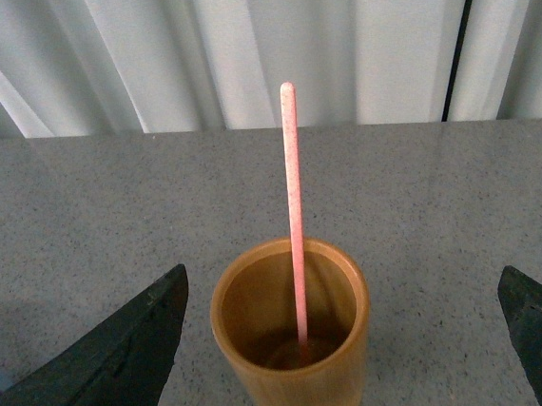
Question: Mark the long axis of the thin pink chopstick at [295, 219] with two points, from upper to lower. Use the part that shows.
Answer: [287, 82] and [304, 362]

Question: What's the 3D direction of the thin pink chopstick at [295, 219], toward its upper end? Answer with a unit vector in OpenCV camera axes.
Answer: x=-0.08, y=-0.94, z=-0.32

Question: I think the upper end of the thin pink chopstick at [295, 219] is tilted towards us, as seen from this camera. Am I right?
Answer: Yep

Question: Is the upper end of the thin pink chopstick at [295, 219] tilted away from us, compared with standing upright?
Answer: Yep

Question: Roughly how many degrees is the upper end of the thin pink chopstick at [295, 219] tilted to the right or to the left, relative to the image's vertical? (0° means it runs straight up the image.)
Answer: Left by 4 degrees

